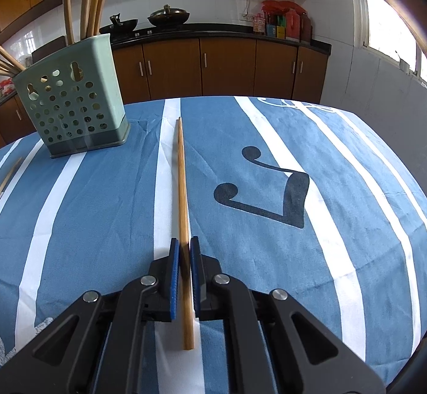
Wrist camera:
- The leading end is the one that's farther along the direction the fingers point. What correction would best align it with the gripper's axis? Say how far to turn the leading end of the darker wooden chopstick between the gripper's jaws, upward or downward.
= turn it downward by 35 degrees
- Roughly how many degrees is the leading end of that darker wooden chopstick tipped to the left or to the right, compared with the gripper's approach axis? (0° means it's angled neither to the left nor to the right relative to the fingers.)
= to the left by 3 degrees
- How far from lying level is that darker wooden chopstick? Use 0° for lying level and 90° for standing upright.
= 0 degrees
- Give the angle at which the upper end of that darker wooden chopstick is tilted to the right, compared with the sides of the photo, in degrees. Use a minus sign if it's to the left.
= -2
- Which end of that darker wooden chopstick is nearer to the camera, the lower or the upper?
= the lower end
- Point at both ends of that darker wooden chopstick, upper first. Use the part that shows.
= column 179, row 117 and column 189, row 350
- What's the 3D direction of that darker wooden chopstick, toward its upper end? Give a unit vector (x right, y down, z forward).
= (-0.14, -0.77, 0.63)
